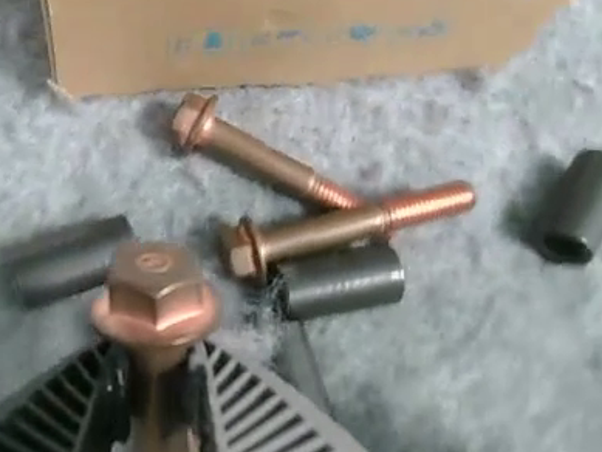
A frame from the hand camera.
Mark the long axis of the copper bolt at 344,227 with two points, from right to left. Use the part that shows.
474,192 and 226,259

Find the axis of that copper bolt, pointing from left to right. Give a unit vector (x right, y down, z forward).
x=0.92, y=-0.25, z=0.31

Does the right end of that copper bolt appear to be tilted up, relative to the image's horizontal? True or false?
true

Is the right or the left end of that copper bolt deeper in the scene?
the right end

